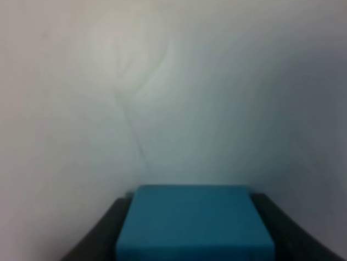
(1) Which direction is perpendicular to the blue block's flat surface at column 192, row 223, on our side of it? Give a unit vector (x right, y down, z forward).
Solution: (0.01, -0.93, -0.36)
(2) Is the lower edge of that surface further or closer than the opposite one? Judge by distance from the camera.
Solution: closer
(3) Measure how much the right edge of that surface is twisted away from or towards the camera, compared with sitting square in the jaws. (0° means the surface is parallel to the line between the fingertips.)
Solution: 0 degrees
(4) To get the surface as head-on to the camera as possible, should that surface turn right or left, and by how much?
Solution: turn it left by 3 degrees
